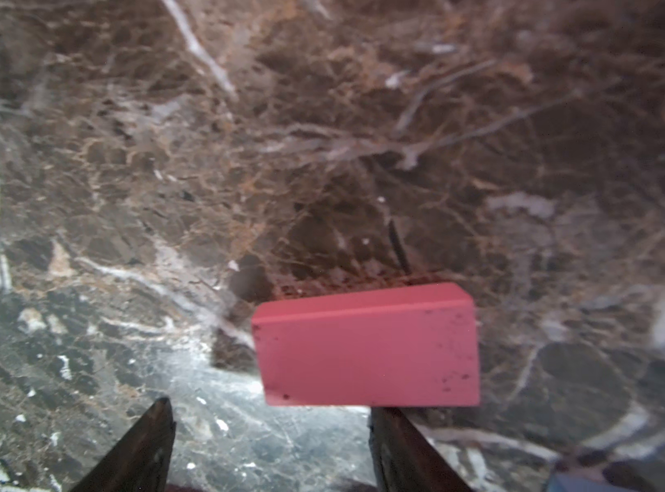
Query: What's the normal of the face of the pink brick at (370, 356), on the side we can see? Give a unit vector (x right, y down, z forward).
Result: (0.02, 0.21, -0.98)
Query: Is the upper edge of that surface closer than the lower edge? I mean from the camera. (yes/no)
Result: yes
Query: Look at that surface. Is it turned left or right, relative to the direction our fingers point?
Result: left
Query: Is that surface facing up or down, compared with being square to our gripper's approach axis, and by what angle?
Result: up by 13 degrees
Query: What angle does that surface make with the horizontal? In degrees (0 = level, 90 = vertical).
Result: 2 degrees
